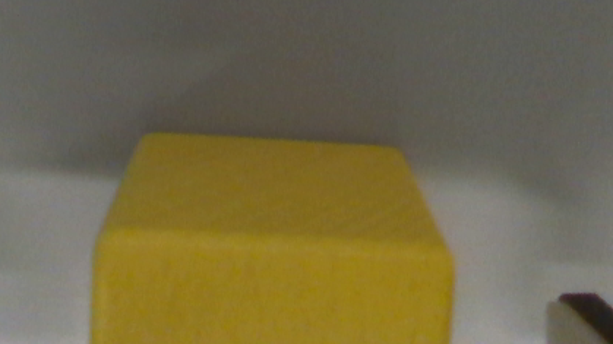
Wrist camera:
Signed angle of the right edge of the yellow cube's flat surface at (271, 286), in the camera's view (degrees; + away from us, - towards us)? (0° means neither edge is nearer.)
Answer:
1
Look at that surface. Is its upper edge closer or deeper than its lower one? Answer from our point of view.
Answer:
Closer.
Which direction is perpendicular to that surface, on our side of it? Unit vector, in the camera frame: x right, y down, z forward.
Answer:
(0.05, 0.26, -0.96)
